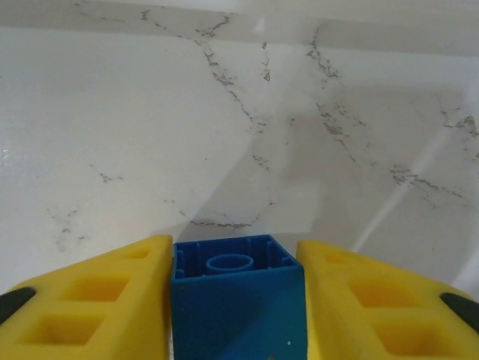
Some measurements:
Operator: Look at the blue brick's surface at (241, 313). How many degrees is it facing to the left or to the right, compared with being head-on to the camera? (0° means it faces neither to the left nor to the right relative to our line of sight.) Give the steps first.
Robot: Normal (right, down, forward): [0.15, 0.08, -0.99]
Result: Right by 10°
